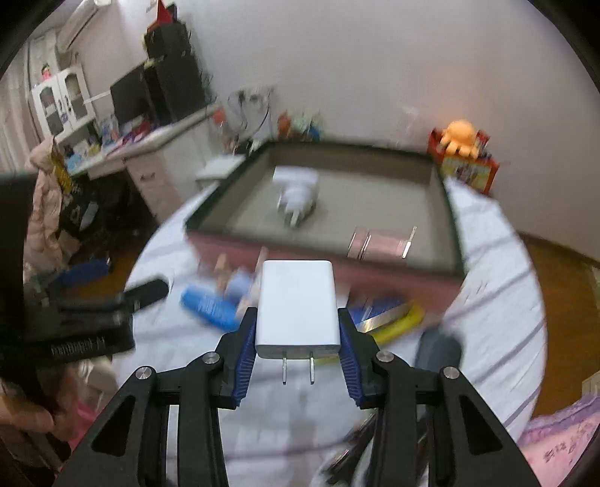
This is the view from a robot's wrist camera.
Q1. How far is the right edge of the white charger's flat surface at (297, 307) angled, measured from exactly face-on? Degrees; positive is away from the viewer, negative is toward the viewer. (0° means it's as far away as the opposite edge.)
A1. -2

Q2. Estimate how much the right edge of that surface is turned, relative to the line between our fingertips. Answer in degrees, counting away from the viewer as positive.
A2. -3

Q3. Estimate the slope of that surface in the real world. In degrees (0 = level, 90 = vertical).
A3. 4 deg.

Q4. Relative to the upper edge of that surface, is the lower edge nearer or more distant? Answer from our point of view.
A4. Nearer.

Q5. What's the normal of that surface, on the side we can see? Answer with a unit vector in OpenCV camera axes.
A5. x=-0.03, y=-0.69, z=-0.72

